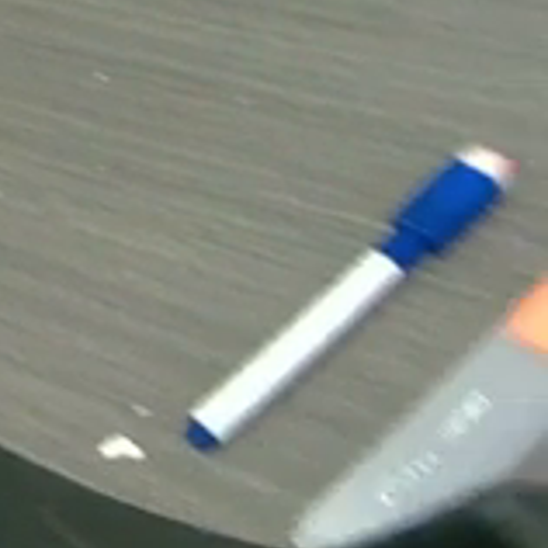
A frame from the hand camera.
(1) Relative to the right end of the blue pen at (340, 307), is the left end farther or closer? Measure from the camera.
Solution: Closer.
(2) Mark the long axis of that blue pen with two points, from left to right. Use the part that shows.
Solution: (191, 444) and (503, 159)
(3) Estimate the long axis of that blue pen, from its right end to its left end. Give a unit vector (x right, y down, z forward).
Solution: x=-0.66, y=0.71, z=-0.23
